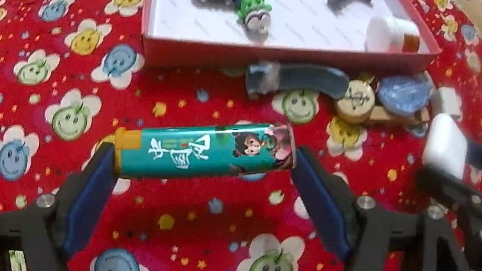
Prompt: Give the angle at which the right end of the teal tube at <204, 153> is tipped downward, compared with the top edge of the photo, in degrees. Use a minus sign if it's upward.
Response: -3

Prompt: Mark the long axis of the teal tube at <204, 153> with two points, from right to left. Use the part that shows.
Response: <294, 144> and <114, 155>

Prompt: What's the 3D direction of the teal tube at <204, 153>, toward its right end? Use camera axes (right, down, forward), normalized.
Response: [0.98, -0.07, 0.16]

